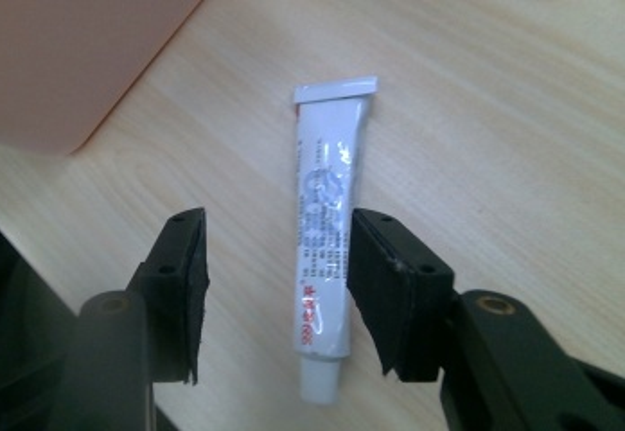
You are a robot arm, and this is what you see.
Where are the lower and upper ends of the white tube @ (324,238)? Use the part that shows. (319,403) and (329,79)
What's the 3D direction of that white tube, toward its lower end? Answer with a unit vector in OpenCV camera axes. (-0.04, 0.99, -0.15)
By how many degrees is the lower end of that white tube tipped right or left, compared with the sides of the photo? left by 2°
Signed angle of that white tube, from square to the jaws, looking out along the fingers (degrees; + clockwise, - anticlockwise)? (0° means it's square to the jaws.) 4
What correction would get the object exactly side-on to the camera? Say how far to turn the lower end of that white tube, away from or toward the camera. turn it away from the camera by 6°
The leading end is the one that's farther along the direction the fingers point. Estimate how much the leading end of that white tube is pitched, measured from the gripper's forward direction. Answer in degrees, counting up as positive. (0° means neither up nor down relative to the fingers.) 65
